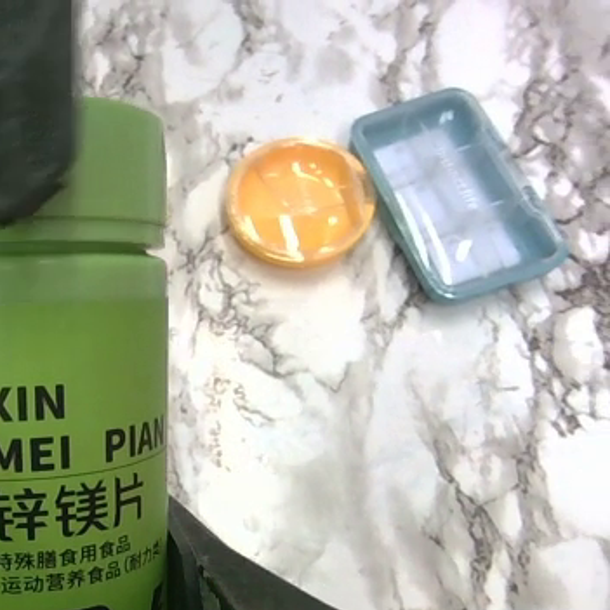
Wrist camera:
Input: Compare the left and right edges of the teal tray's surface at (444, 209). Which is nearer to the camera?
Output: left
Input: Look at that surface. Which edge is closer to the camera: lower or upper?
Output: lower
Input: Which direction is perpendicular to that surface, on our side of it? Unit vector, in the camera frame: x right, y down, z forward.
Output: [0.19, -0.48, -0.86]
